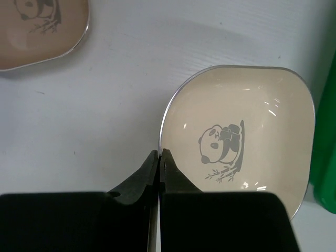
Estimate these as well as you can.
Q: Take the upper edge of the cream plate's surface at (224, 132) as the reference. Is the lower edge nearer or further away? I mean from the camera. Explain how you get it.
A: Normal (right, down, forward): [0.22, 0.15, -0.96]
Result: further away
